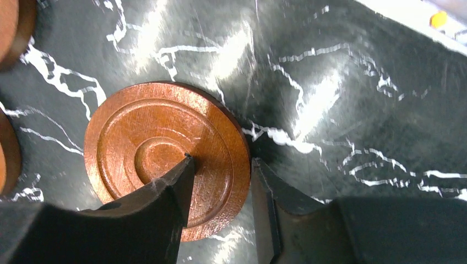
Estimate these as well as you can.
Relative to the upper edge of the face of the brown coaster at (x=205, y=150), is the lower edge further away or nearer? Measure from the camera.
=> further away
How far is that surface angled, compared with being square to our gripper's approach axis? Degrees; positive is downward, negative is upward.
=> -37
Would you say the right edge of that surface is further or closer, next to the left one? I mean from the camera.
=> closer
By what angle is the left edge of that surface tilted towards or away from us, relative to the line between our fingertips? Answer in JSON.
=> {"direction": "away", "degrees": 10}
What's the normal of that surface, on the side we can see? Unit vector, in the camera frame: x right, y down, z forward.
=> (-0.16, 0.21, -0.96)
